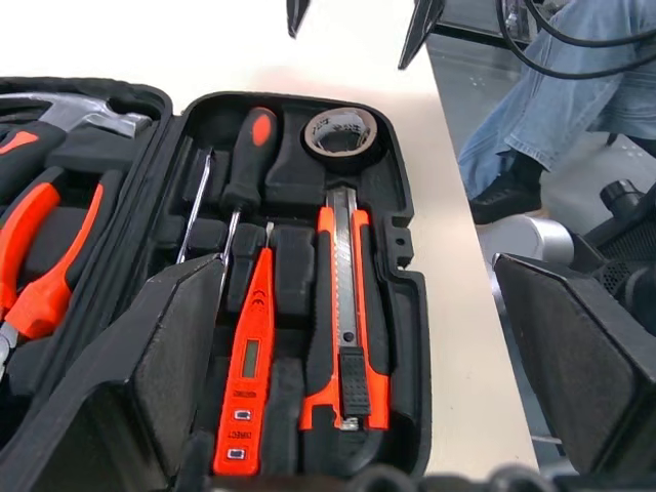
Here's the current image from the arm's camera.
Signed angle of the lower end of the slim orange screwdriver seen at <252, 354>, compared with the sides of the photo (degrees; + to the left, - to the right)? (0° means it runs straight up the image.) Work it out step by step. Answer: Ends: lower <234, 476>; upper <268, 247>
Result: 9
